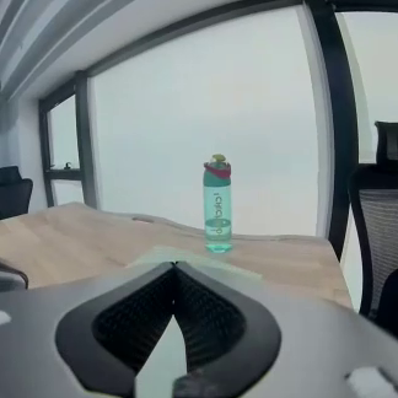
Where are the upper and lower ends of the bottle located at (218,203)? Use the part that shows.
(216,155) and (219,252)

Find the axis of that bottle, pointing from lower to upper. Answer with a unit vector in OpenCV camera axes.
[-0.05, -0.97, -0.24]

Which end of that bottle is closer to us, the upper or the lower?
The upper end

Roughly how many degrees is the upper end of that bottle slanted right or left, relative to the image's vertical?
2° left

